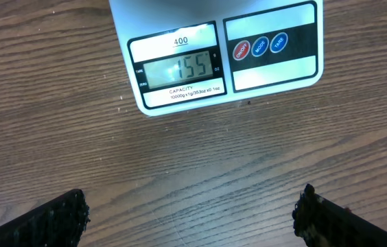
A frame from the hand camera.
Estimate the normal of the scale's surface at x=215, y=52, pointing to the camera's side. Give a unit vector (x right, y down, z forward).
[-0.01, 0.31, -0.95]
